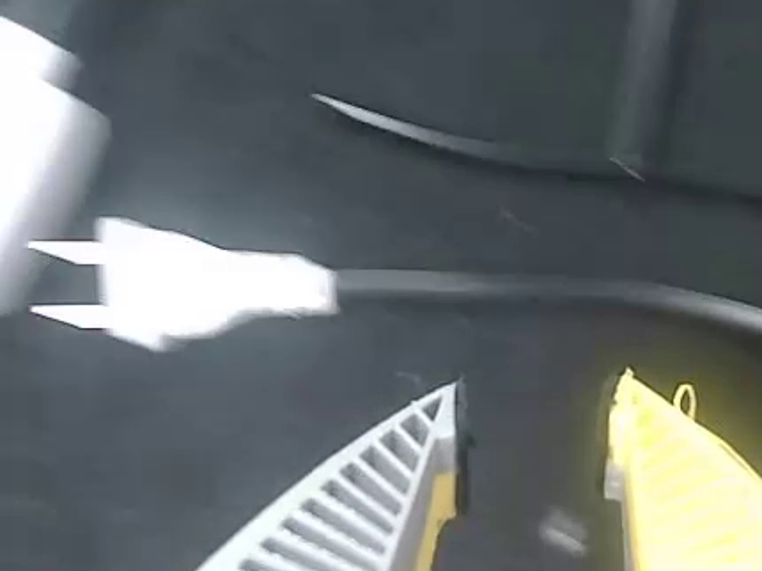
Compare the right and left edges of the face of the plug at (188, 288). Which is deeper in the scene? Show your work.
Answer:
Normal (right, down, forward): (-0.21, -0.08, -0.97)
Result: left
